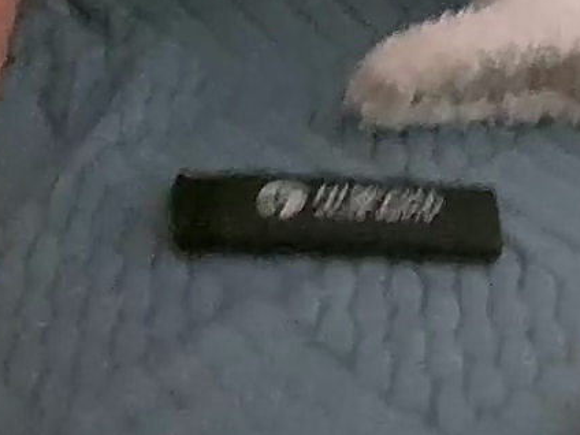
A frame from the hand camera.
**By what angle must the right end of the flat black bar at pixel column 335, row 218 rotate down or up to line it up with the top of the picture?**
Turn it 4 degrees up.

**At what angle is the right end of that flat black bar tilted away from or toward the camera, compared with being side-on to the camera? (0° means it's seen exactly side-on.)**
2 degrees away.

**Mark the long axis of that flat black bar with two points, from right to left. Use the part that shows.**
column 504, row 231 and column 168, row 209

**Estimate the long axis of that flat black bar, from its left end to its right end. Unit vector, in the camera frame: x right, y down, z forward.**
[1.00, 0.07, -0.01]

